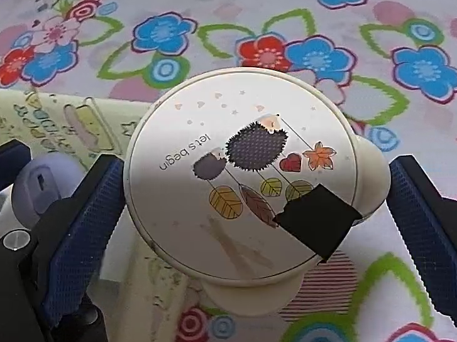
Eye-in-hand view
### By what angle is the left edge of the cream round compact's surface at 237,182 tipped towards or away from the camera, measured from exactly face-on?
3° away.

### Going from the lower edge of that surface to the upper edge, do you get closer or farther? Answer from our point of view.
Farther.

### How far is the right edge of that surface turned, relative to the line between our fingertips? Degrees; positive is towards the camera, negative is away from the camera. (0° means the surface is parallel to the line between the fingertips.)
1

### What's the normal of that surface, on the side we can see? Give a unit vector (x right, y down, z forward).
[-0.07, -0.38, -0.92]

